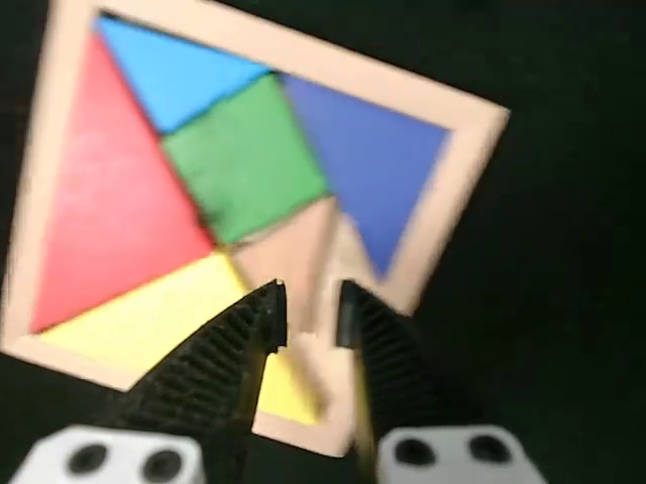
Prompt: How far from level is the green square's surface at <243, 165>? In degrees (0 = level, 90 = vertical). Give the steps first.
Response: Normal (right, down, forward): [-0.06, 0.28, -0.96]
Up: [-0.02, 0.30, -0.95]
Result: 3°.

